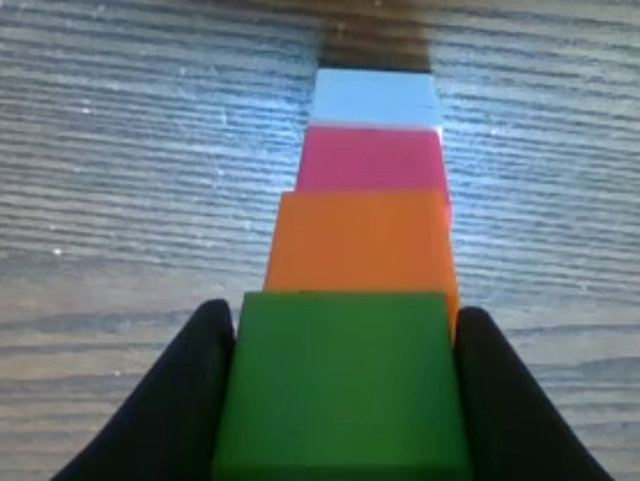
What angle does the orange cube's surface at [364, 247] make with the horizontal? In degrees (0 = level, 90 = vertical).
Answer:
87 degrees.
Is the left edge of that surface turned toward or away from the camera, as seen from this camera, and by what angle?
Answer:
Away by 2 degrees.
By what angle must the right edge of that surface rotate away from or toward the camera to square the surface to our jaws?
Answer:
Turn it away from the camera by 3 degrees.
